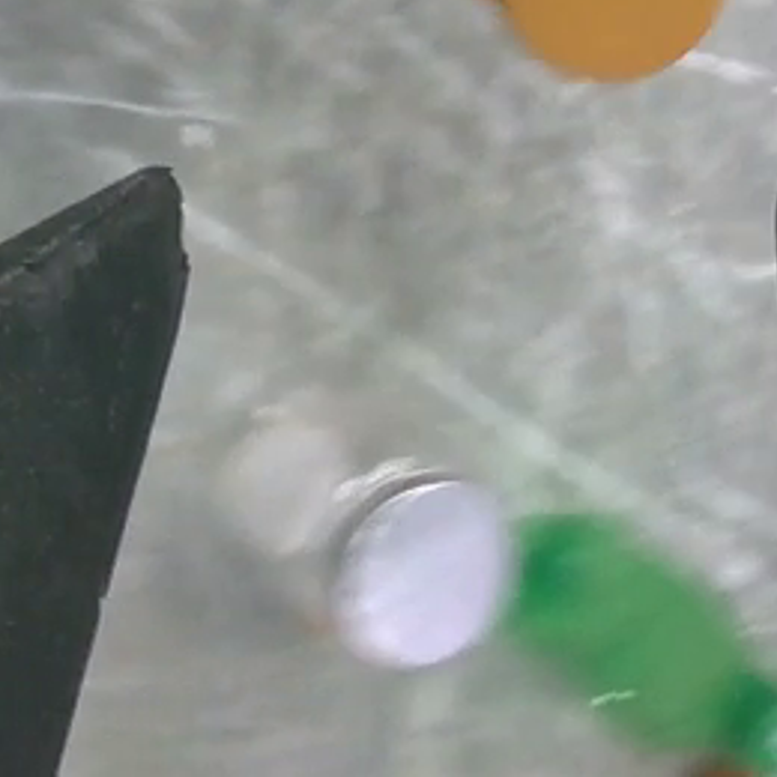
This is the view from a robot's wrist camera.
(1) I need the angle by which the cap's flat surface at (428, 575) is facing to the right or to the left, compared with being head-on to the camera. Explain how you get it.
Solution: Normal (right, down, forward): (0.35, 0.18, -0.92)
Result: 24° right.
